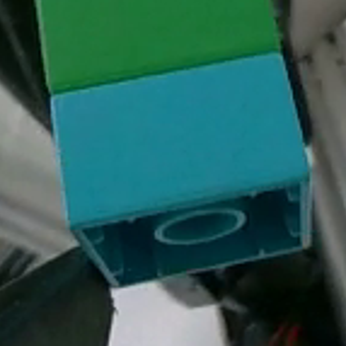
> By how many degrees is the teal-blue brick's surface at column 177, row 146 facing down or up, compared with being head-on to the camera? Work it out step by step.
Normal (right, down, forward): (-0.14, -0.32, -0.94)
Result: 20° up.
